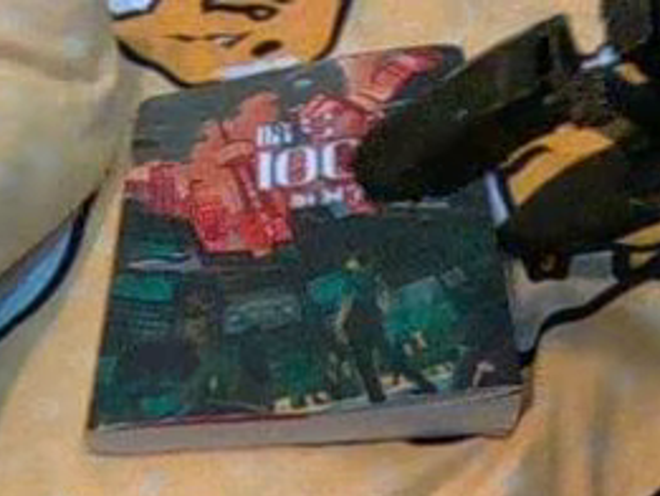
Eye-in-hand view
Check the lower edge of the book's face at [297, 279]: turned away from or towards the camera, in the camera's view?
towards
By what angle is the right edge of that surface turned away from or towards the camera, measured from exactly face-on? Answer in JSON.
{"direction": "towards", "degrees": 5}
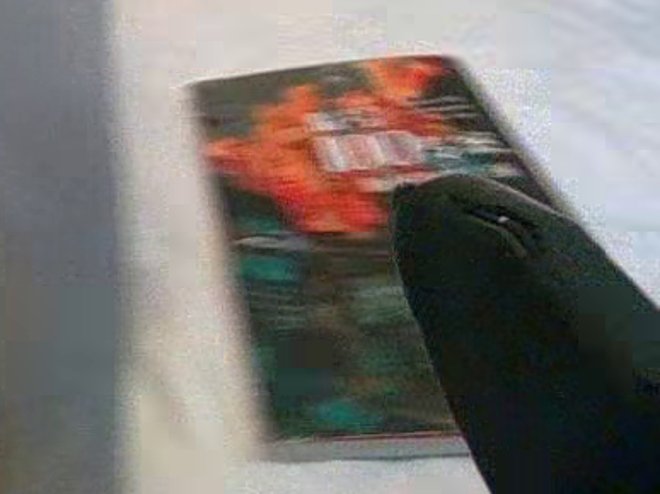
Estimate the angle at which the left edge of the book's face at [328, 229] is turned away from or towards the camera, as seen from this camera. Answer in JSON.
{"direction": "towards", "degrees": 8}
